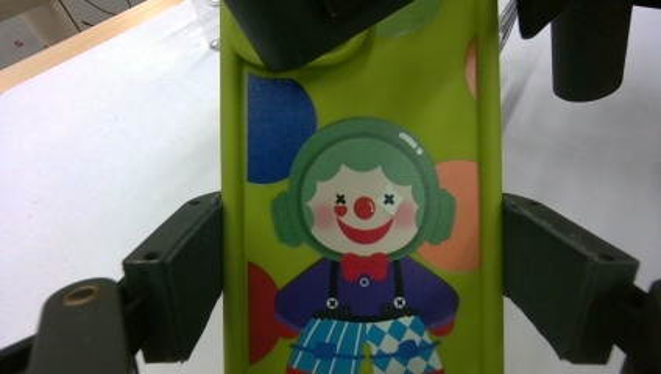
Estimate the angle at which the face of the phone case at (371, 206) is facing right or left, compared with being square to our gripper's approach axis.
Left by 1 degree.
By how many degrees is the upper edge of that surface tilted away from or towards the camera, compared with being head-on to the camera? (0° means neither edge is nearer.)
Towards by 7 degrees.
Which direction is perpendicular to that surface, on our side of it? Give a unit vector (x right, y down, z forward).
(-0.01, 0.06, -1.00)
